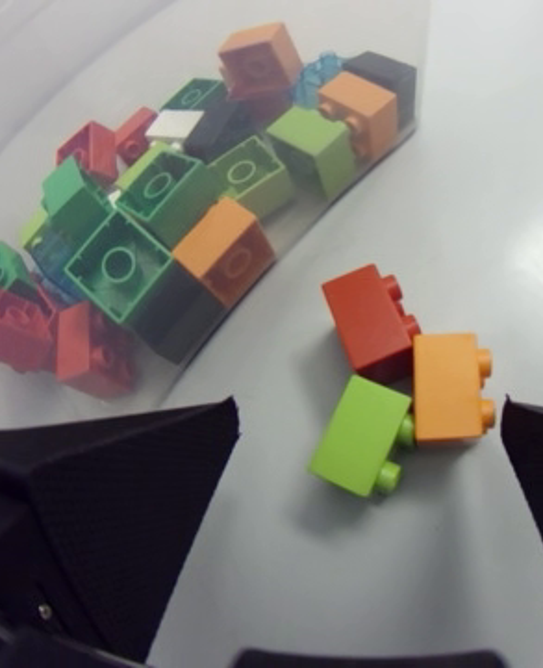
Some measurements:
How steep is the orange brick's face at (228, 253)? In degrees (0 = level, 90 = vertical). 85°
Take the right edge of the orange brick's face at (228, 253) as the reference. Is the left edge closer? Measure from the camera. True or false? True
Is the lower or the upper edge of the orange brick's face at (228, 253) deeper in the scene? Lower
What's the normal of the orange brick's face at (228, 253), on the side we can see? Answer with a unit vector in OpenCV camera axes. [0.70, 0.60, -0.40]
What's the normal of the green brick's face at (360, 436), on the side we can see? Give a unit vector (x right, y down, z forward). [-0.32, -0.34, -0.88]
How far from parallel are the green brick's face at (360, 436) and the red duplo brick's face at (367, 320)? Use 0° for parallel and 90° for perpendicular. 0°
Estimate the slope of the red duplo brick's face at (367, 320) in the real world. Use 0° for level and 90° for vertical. 1°
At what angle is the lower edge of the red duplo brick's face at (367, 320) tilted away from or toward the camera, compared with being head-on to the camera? Toward by 22°
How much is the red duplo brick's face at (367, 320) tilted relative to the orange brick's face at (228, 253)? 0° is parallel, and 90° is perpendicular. 86°
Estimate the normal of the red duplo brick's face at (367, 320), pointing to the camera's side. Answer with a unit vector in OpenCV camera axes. [-0.33, -0.34, -0.88]
